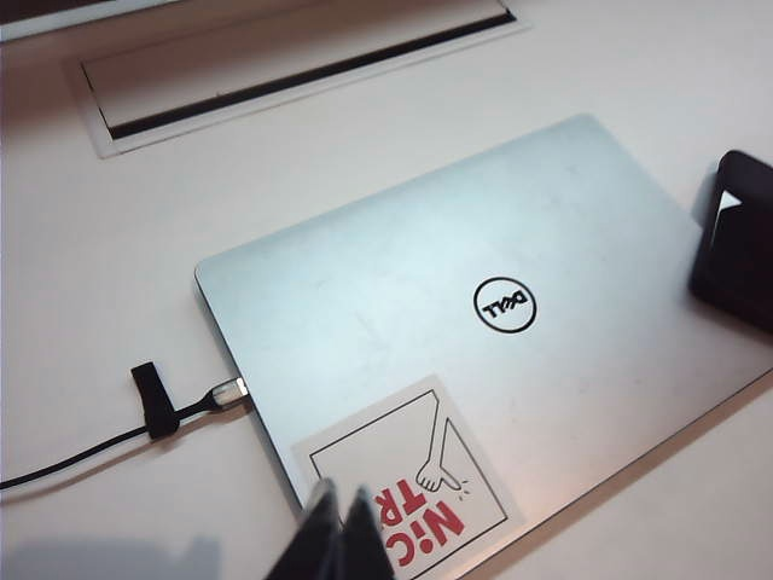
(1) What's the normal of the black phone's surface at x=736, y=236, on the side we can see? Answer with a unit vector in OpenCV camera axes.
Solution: (0.19, -0.55, -0.81)
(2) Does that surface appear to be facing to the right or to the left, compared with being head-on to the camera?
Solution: right
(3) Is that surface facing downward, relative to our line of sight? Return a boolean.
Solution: false
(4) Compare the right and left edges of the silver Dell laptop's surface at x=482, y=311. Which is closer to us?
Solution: left
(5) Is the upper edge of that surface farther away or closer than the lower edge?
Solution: farther away
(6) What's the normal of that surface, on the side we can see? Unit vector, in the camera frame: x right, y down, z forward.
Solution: (0.07, -0.49, -0.87)
